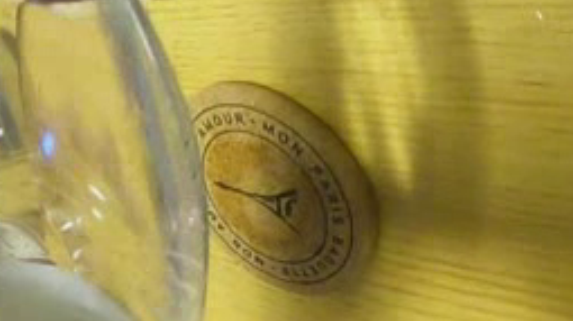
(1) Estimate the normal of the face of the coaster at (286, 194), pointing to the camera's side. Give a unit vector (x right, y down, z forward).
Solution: [-0.63, 0.46, -0.63]
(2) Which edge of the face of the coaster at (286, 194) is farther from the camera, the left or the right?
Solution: Left.
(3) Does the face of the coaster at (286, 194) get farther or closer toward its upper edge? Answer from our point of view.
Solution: Closer.
